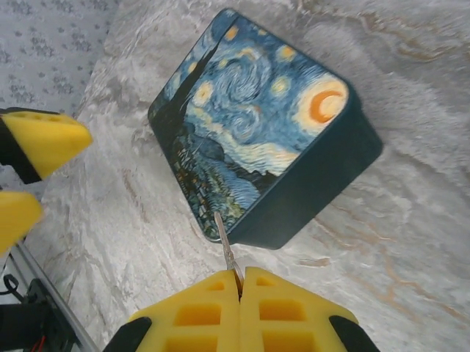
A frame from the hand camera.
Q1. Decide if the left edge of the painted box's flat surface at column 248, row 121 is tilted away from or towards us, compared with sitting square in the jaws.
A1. Away.

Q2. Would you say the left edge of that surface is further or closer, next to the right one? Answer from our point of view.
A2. Further.

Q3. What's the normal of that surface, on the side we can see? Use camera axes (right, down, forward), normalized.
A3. [-0.62, -0.28, -0.73]

